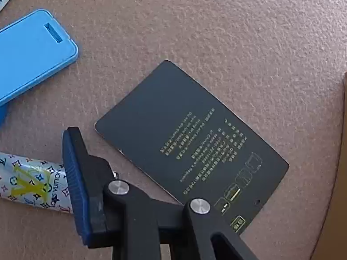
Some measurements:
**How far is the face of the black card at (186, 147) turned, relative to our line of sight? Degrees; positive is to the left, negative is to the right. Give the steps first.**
Normal (right, down, forward): x=0.18, y=-0.04, z=-0.98
Result: -13

